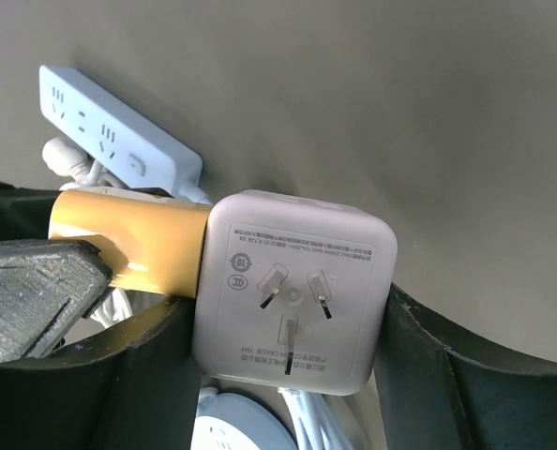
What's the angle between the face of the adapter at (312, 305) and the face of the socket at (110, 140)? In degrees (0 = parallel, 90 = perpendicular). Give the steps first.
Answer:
Normal (right, down, forward): x=-0.03, y=0.08, z=-1.00
Other normal: x=-0.59, y=0.27, z=-0.76
Result: 37 degrees
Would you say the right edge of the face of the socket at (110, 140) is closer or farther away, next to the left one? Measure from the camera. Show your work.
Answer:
Normal (right, down, forward): x=-0.59, y=0.27, z=-0.76
Result: Closer
